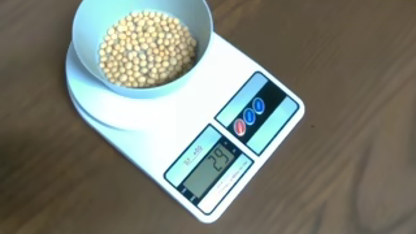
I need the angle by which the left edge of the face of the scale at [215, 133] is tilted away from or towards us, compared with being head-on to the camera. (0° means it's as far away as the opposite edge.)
9° towards us

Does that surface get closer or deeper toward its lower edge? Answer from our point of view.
closer

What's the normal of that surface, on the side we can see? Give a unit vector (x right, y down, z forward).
(0.13, -0.31, -0.94)

